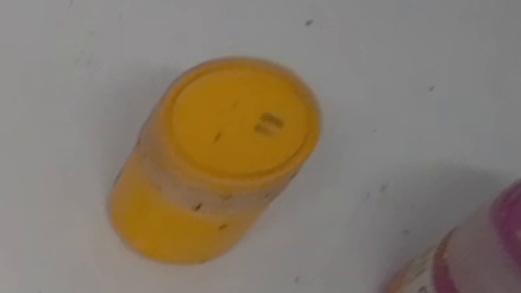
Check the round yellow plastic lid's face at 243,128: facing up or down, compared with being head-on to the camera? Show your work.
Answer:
Normal (right, down, forward): [0.38, -0.56, -0.73]
Result: up
